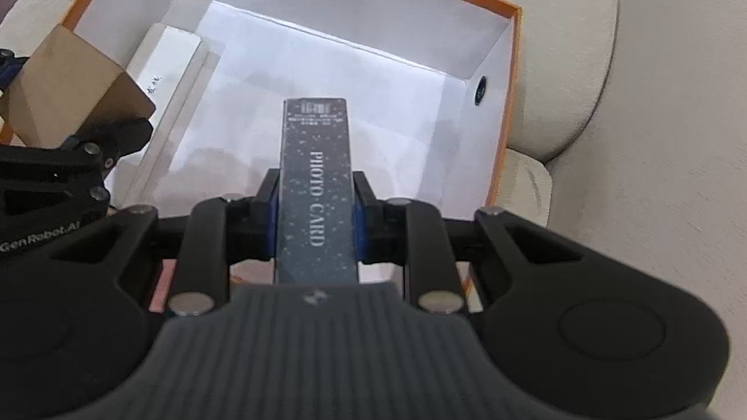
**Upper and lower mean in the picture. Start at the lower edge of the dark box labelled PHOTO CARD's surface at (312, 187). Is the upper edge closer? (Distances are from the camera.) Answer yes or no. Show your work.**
Normal (right, down, forward): x=0.09, y=-0.52, z=-0.85
Result: no

